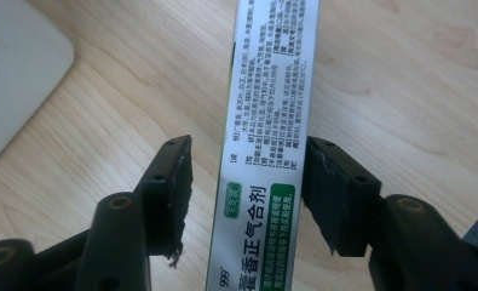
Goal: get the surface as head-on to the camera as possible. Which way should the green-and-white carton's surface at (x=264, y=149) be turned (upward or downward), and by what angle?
turn it down by 1°

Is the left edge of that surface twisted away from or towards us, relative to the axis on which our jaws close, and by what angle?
away by 1°

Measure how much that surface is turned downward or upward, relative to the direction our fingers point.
up by 20°

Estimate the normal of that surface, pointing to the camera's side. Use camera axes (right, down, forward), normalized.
x=0.05, y=-0.04, z=-1.00

